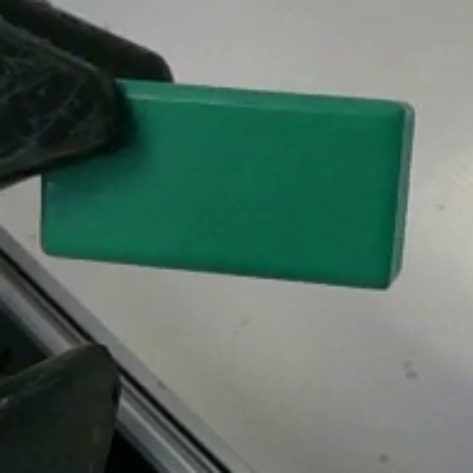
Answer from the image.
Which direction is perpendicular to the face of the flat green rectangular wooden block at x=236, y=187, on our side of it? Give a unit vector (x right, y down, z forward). (-0.29, 0.10, -0.95)
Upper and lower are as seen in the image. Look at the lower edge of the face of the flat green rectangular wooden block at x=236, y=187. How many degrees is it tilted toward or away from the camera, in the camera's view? 3 degrees away
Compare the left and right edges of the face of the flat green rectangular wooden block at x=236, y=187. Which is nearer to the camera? right
